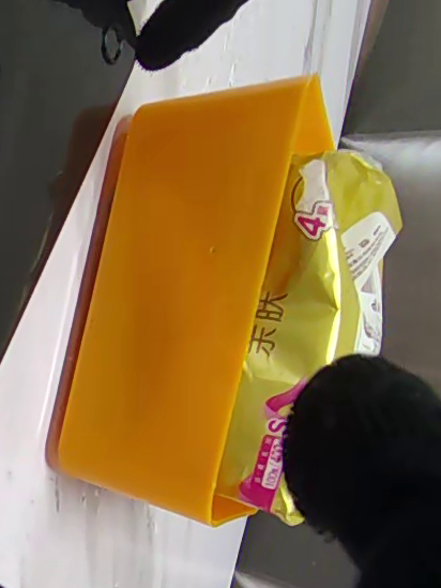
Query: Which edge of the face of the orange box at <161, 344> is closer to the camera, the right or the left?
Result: The right edge
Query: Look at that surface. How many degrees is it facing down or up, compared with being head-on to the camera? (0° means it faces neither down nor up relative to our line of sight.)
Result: 9° up
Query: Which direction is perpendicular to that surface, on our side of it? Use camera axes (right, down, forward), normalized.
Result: (-0.25, -0.21, -0.95)
